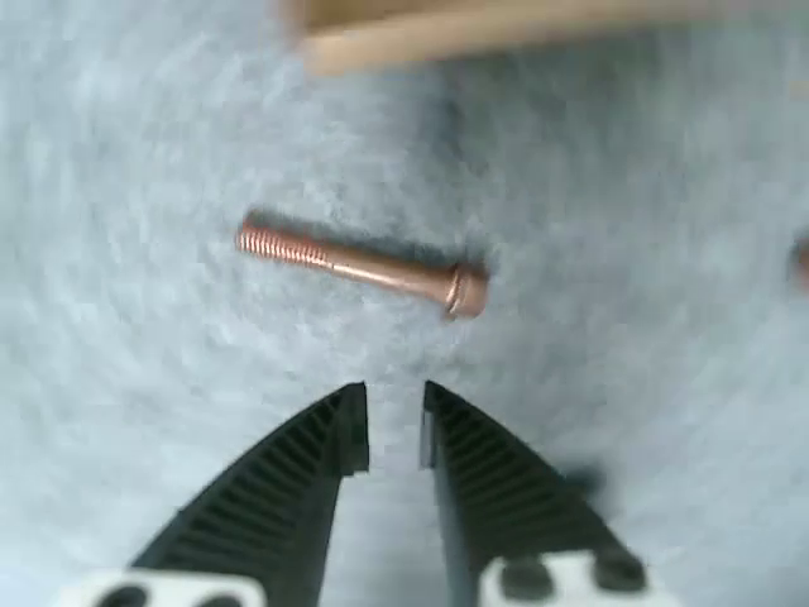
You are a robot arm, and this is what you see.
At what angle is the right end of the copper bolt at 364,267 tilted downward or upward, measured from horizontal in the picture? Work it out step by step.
Ends: right 486,297; left 237,235
Result: down by 14 degrees
